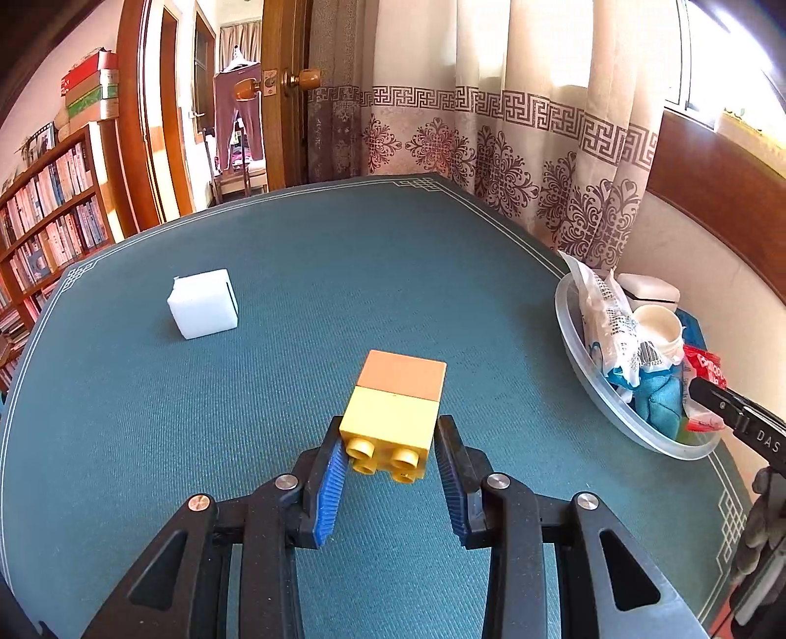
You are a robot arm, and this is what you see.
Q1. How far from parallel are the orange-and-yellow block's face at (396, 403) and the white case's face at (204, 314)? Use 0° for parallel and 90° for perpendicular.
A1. 89°

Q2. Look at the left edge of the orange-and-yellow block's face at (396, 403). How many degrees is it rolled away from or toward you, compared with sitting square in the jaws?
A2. 0°

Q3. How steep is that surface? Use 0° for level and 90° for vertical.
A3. 4°

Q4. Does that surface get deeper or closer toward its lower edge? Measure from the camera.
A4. closer

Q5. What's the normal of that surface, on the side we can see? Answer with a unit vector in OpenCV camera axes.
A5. [0.00, -0.74, -0.67]

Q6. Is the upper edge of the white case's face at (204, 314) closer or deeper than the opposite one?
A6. closer

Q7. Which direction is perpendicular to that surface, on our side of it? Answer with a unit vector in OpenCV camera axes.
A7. [0.39, 0.61, -0.69]

